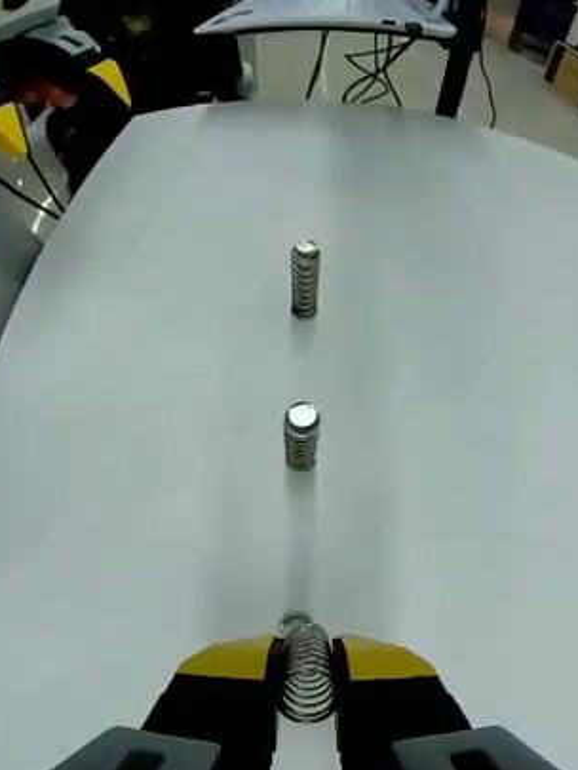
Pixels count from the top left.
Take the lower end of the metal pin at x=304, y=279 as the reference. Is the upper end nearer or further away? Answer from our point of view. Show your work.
Ends: upper x=305, y=240; lower x=303, y=318
Axis, lower to upper (right, down, forward): (-0.02, -0.46, -0.89)
Result: Nearer
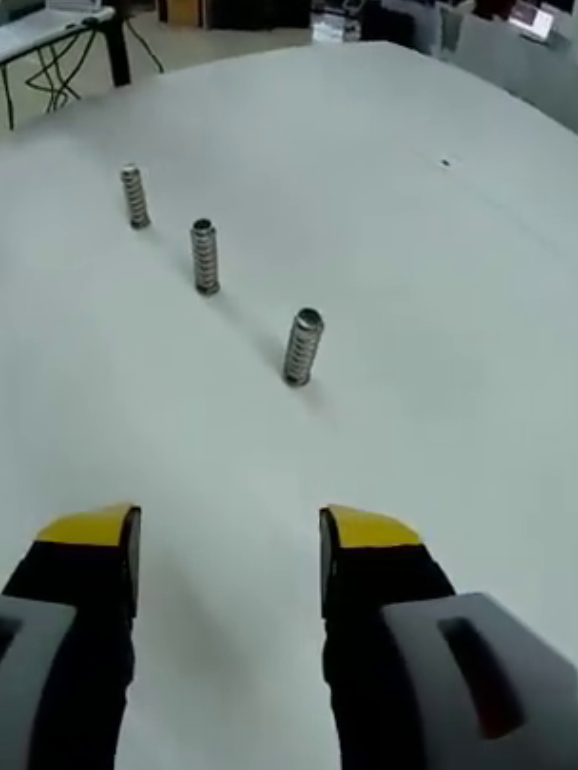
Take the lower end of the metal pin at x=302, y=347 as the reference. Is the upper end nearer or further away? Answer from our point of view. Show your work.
Ends: upper x=312, y=308; lower x=292, y=385
Axis, lower to upper (right, down, forward): (0.13, -0.50, -0.85)
Result: Nearer
